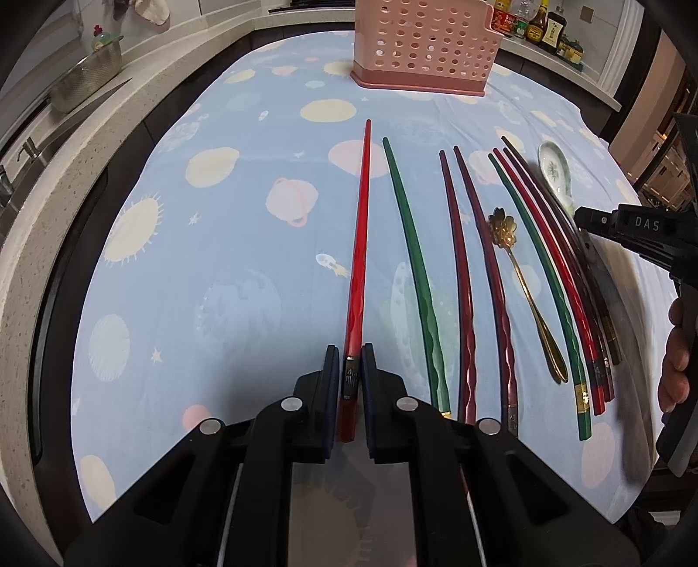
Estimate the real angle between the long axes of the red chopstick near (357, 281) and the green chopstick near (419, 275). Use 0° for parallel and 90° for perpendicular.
9 degrees
